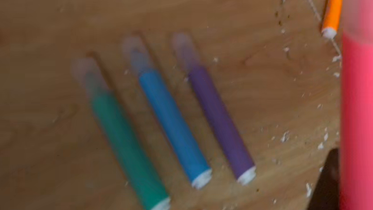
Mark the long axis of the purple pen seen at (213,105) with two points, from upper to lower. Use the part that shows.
(176,32) and (250,181)
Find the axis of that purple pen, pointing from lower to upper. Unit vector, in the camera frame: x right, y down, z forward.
[-0.43, -0.83, 0.37]
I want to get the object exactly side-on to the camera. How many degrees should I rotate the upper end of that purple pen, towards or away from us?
turn it towards us by 20 deg
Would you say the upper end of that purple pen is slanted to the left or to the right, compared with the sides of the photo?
to the left
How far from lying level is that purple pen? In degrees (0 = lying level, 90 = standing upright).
2 deg
